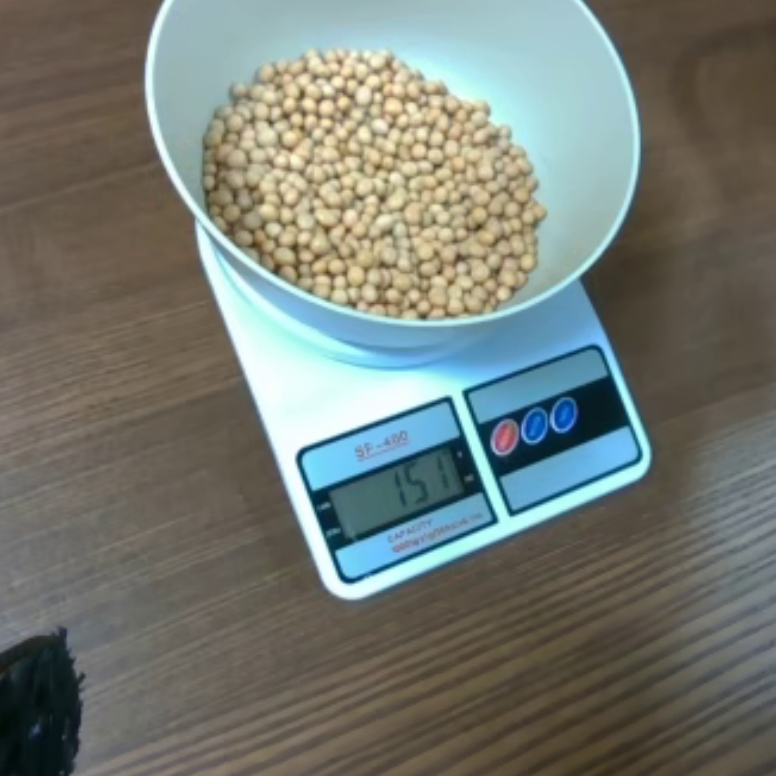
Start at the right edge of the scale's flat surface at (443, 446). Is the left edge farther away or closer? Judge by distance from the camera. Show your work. Normal (right, down, forward): (0.18, -0.19, -0.97)
Result: closer
